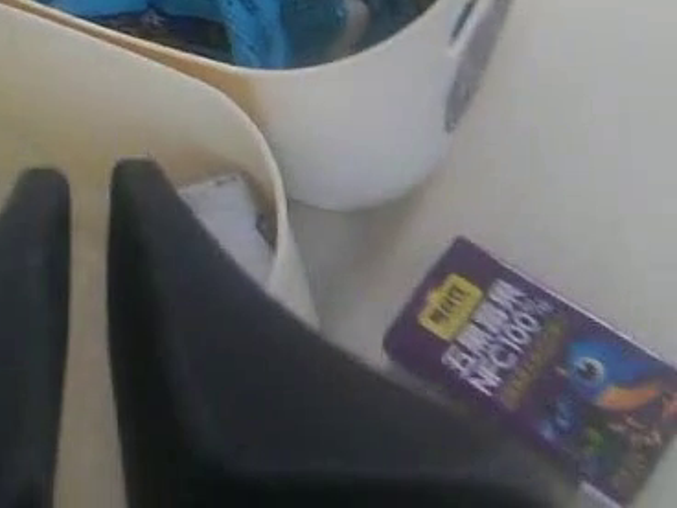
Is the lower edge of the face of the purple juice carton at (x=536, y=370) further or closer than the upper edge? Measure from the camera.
closer
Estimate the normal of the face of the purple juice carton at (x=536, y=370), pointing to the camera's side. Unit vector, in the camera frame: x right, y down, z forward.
(-0.13, -0.32, -0.94)
